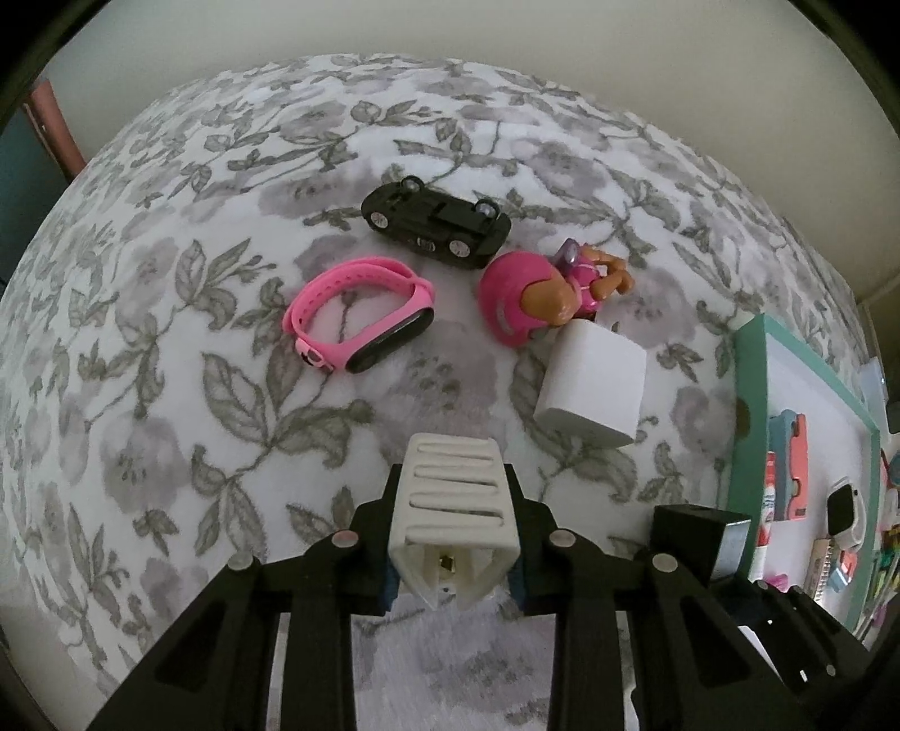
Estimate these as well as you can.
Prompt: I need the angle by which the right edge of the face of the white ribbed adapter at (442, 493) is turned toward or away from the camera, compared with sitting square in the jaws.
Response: 1 degree toward

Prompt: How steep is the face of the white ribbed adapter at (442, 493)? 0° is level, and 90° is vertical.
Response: 50 degrees

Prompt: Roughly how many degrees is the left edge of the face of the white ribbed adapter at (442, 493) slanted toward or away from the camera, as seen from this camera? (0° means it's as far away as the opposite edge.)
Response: 2 degrees away

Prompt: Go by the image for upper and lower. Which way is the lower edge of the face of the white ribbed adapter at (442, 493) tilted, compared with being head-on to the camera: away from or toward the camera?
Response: toward

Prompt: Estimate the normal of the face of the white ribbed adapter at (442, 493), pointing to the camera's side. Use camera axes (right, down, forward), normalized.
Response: x=-0.01, y=-0.94, z=-0.33

